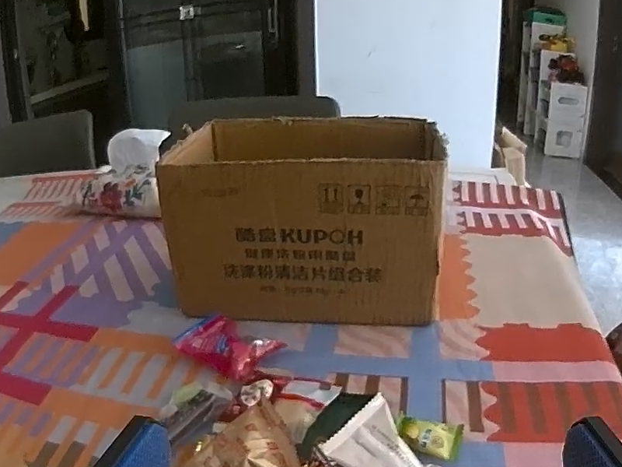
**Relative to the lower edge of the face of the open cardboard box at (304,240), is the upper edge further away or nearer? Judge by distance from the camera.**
nearer

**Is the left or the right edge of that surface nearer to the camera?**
right

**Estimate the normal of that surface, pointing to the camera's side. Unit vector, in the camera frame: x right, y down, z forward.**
x=-0.15, y=0.46, z=-0.87

